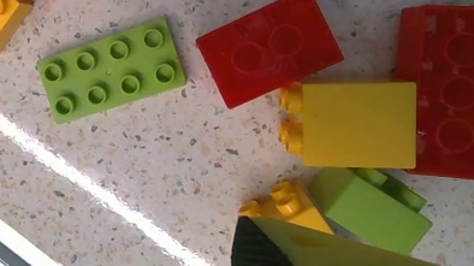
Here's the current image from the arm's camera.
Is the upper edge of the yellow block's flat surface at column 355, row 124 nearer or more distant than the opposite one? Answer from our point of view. nearer
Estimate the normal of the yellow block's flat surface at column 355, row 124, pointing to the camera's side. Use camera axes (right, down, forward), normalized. [0.06, 0.19, -0.98]
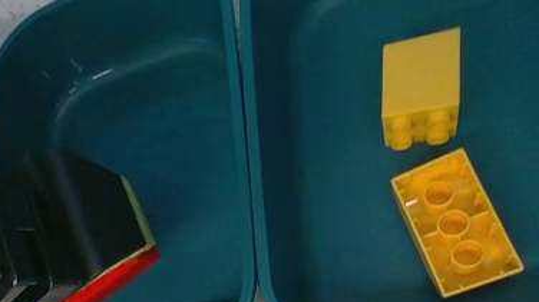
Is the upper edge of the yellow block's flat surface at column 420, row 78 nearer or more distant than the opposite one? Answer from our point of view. more distant
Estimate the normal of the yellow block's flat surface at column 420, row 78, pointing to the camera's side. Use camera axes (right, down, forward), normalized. [-0.21, -0.43, -0.88]
